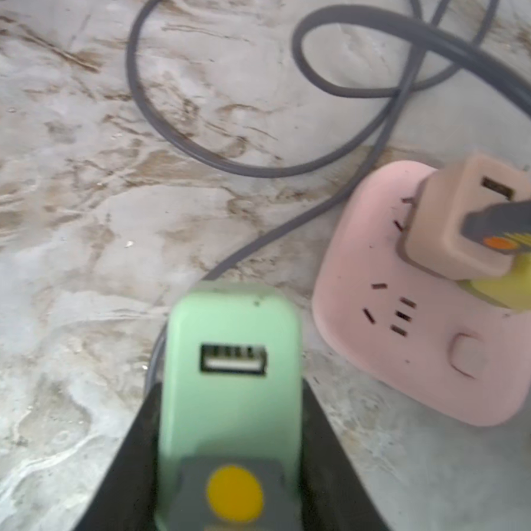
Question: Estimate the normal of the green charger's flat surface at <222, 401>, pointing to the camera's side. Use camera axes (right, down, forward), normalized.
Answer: (0.07, 0.00, -1.00)

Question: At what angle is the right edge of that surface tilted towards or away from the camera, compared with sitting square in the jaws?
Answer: 1 degree towards the camera.

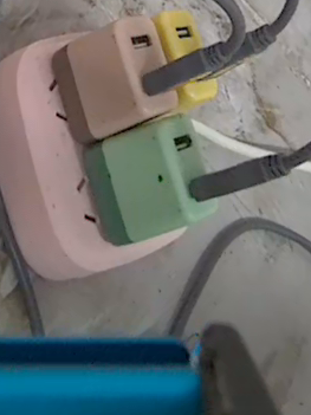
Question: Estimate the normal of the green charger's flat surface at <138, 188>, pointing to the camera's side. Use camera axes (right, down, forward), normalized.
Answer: (-0.37, 0.30, -0.88)

